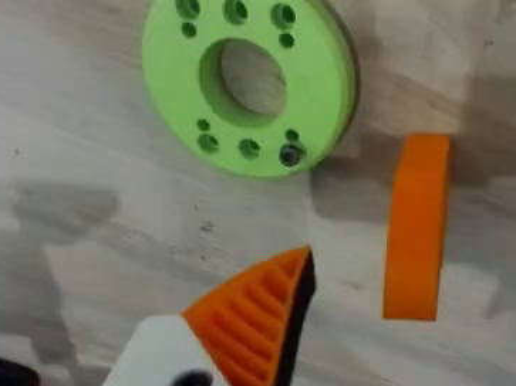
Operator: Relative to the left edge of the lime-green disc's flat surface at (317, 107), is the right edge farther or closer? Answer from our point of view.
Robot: closer
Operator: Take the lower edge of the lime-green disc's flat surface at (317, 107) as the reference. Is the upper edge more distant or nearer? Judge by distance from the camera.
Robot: nearer
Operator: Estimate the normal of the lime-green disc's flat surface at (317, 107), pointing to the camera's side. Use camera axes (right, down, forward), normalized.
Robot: [-0.36, 0.43, -0.82]
